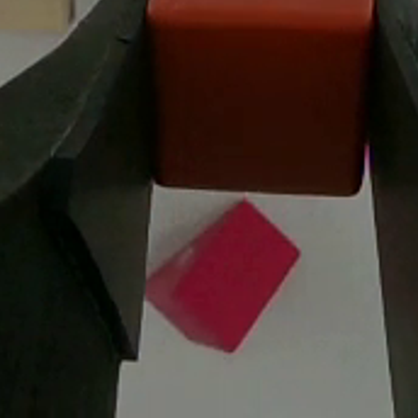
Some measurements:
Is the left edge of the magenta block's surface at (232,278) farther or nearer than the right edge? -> nearer
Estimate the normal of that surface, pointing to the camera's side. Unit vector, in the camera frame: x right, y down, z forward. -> [0.35, -0.01, -0.94]
